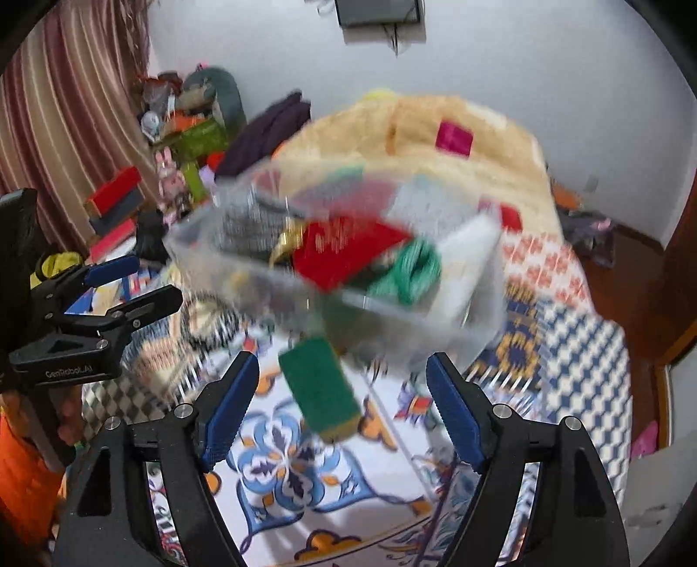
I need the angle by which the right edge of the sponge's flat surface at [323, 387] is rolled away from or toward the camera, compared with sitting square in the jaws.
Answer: toward by 7 degrees
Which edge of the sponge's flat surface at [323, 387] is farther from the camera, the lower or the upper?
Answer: upper
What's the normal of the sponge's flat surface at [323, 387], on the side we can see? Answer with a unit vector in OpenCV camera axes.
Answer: (-0.10, -0.65, -0.75)
